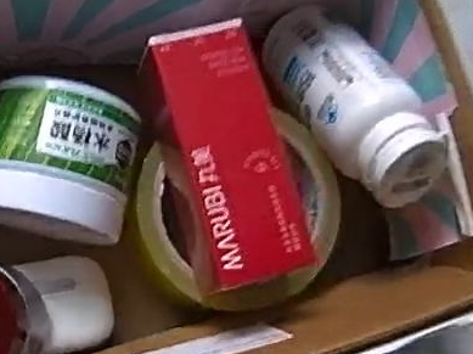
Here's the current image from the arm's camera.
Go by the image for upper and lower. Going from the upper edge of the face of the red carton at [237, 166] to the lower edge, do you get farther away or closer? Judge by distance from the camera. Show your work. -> Normal (right, down, forward): [0.24, -0.22, -0.95]
Result: Closer
